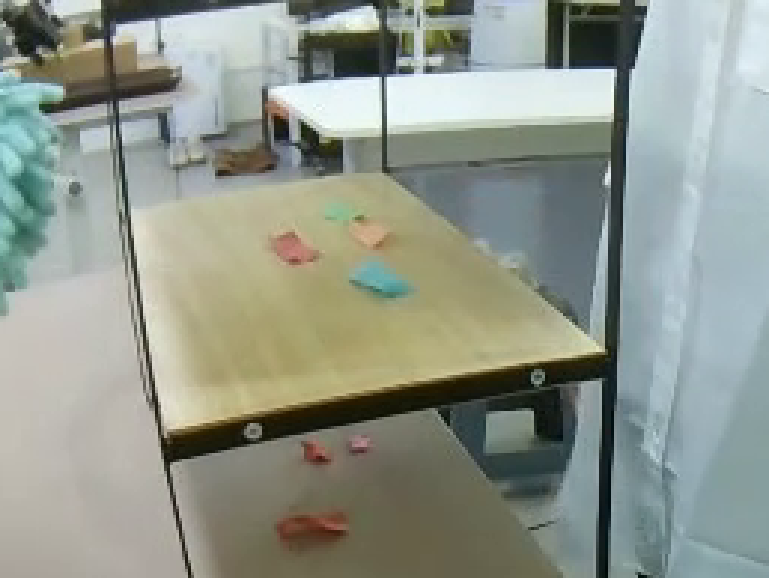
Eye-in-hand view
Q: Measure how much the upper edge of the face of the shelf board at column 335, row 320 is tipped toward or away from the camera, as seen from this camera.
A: 69° away from the camera
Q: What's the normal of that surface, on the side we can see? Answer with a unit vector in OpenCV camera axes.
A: (-0.05, -0.94, -0.34)
